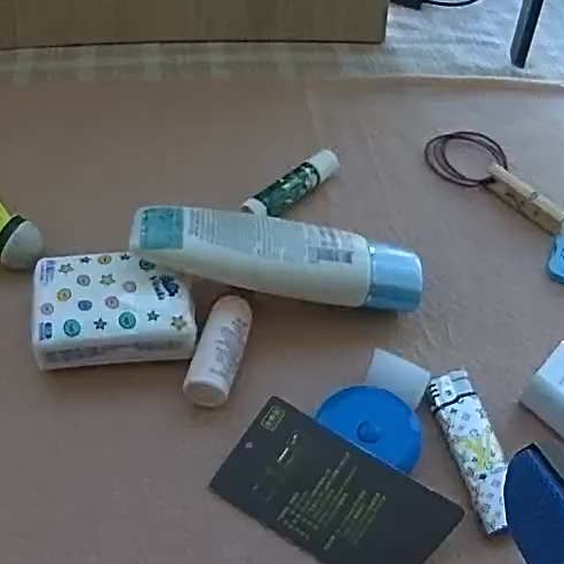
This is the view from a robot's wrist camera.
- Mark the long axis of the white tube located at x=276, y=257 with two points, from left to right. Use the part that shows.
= x=131, y=229 and x=422, y=285
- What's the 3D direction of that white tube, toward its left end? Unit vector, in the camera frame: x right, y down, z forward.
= x=-0.97, y=-0.18, z=-0.17
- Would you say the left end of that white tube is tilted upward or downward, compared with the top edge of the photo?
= Upward.
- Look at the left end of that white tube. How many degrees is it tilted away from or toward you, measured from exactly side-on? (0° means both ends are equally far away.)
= 10° toward me.
